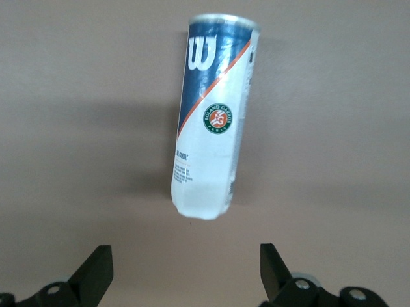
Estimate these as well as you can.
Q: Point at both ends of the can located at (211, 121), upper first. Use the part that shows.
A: (227, 14) and (196, 218)
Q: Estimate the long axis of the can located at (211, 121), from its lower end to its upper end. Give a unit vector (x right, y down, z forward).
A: [0.14, -0.96, -0.25]
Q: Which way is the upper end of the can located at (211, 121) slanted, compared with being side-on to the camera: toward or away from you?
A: Toward.
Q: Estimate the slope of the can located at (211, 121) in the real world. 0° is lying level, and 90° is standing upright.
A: 1 degree.
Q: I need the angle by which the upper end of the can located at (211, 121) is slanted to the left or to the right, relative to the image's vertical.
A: 9 degrees right.
